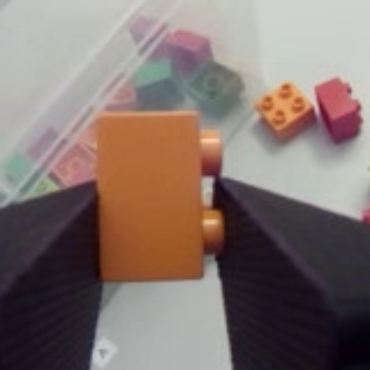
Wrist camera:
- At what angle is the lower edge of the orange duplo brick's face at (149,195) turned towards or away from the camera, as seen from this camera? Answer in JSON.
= {"direction": "away", "degrees": 1}
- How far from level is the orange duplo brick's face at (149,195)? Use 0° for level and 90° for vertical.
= 36°
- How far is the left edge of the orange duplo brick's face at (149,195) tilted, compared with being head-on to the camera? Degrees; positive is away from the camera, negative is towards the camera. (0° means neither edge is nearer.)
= -1
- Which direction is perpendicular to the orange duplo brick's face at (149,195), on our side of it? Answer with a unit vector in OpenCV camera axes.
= (0.08, -0.01, -1.00)
